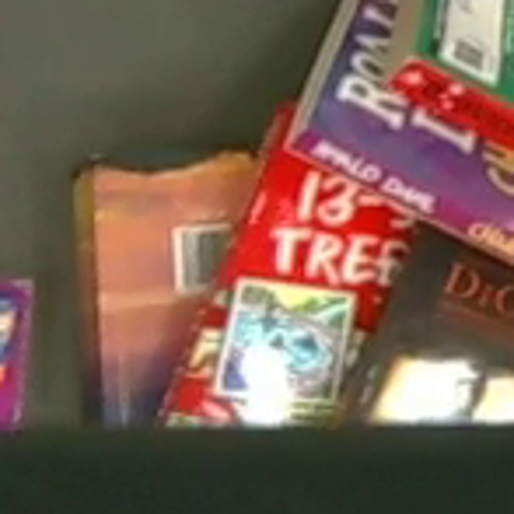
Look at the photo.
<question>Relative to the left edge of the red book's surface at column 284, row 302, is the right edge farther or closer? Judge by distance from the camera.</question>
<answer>farther</answer>
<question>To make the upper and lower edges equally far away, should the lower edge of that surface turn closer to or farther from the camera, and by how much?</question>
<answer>turn it 8 degrees farther from the camera</answer>
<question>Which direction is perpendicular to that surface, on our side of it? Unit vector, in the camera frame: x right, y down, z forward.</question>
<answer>x=0.30, y=-0.15, z=-0.94</answer>
